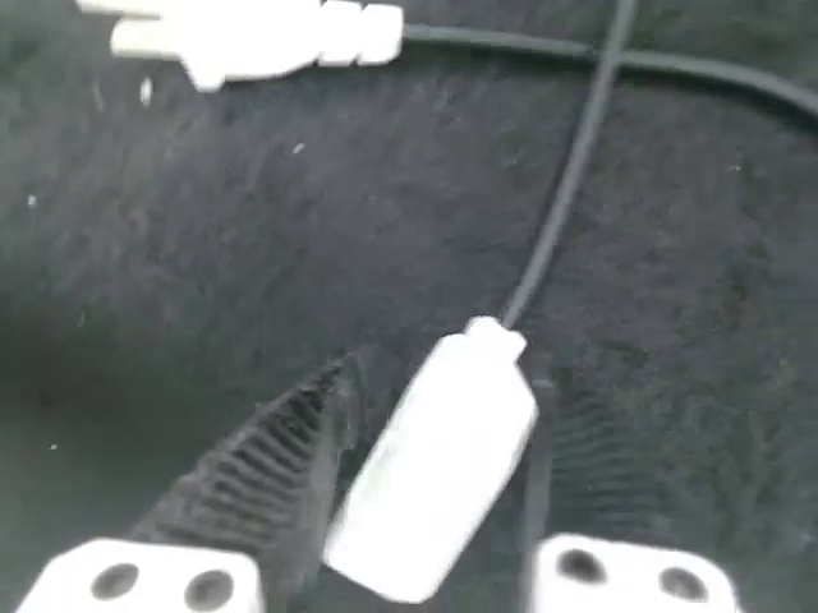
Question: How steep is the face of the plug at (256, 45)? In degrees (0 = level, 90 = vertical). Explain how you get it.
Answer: Normal (right, down, forward): [-0.03, 0.29, -0.96]
Up: [-0.02, 0.27, -0.96]
Result: 1 degree

